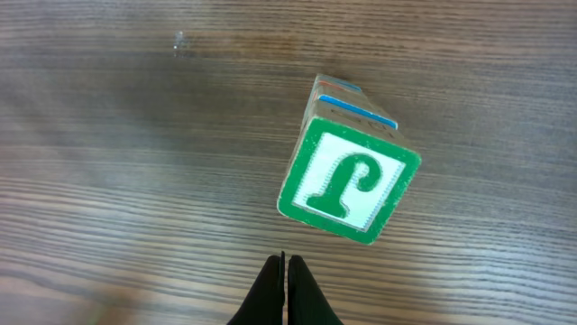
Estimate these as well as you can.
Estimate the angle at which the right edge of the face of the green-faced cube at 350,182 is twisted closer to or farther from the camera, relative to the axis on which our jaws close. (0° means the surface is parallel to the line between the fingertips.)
5 deg closer.
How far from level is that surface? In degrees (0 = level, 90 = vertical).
1 deg.
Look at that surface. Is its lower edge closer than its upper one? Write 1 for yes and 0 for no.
0
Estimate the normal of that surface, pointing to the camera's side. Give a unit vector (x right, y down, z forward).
x=-0.09, y=0.37, z=-0.93
